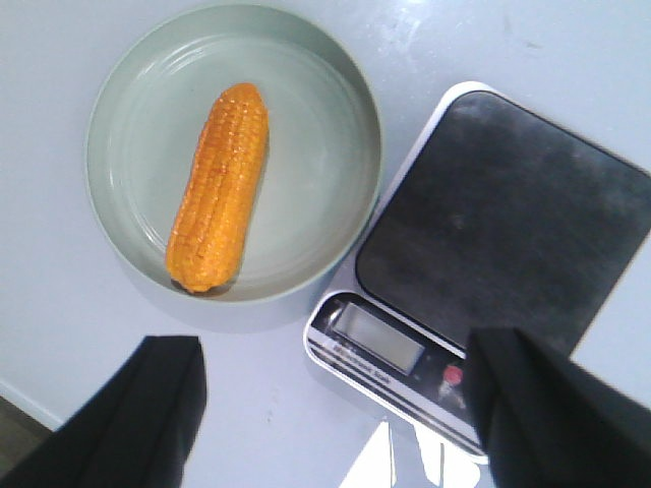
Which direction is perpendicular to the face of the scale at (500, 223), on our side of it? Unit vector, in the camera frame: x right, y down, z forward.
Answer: [-0.09, 0.00, -1.00]
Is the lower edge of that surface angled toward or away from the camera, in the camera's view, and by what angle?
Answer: 3 degrees toward the camera
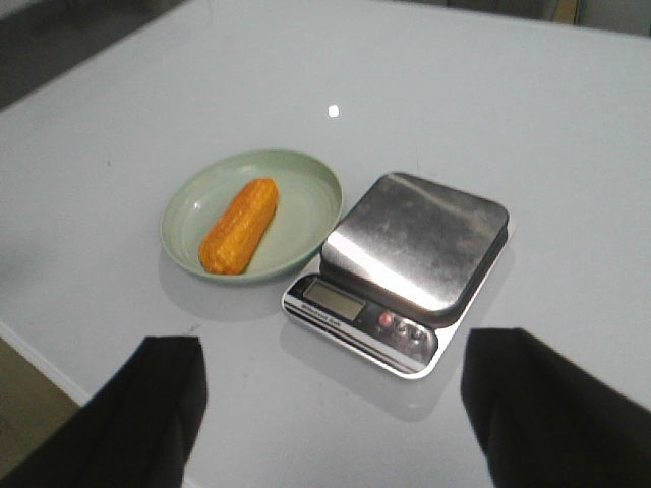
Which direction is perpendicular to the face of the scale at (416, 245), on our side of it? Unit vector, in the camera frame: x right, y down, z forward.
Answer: [-0.12, -0.68, -0.73]
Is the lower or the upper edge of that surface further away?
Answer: the upper edge
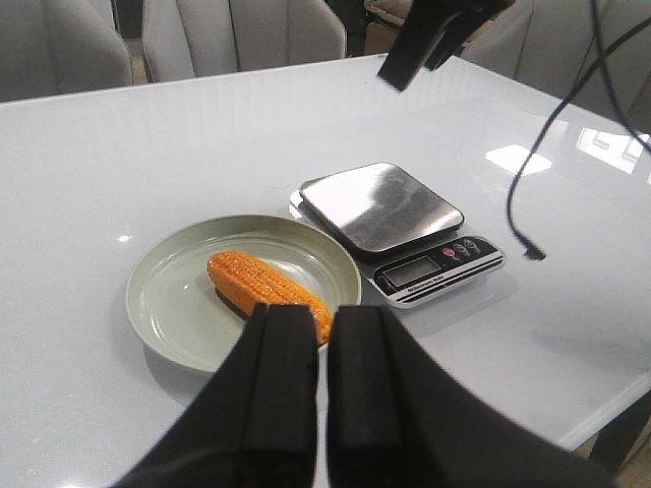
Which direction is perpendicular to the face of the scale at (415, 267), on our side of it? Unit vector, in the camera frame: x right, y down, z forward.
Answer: [0.13, -0.72, -0.68]
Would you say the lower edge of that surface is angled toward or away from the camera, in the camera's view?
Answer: toward the camera
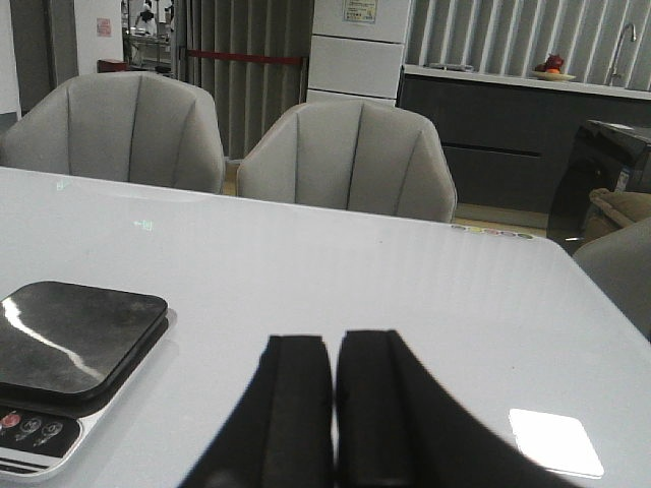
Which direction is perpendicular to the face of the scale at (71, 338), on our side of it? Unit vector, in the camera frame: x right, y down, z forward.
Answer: [0.10, -0.92, -0.38]
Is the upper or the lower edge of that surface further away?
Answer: the upper edge
